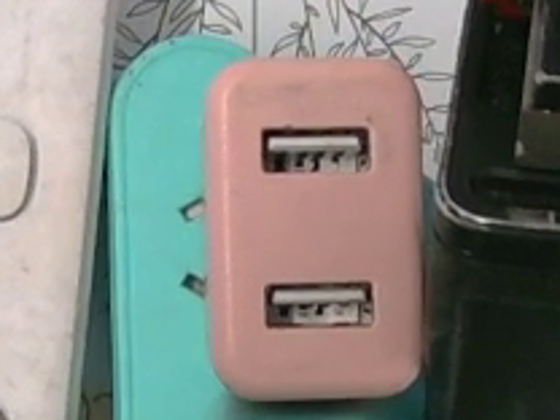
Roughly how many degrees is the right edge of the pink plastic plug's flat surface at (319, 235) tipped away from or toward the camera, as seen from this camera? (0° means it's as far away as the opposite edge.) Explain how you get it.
Normal (right, down, forward): x=0.08, y=-0.09, z=-0.99
Result: 7° away from the camera
